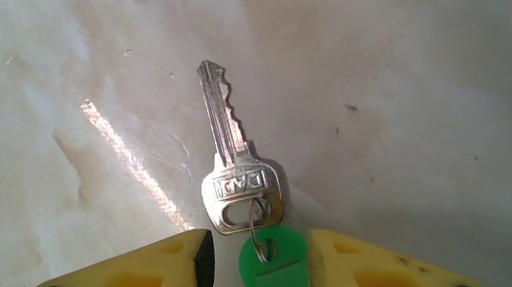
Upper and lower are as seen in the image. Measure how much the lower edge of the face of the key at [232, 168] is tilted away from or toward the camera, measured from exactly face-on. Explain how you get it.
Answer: Normal (right, down, forward): (-0.17, 0.03, -0.98)
Result: 6 degrees away
